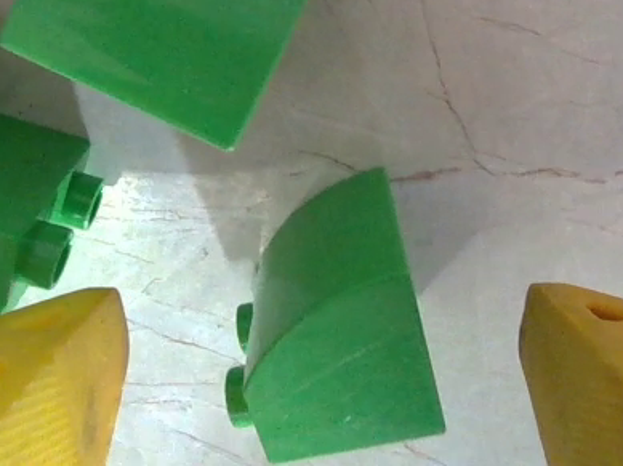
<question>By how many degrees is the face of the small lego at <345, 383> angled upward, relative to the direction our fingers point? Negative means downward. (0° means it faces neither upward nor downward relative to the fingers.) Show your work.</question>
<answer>Normal (right, down, forward): x=0.00, y=0.54, z=-0.84
Fingers: x=0.01, y=-0.64, z=0.77
Result: 7</answer>
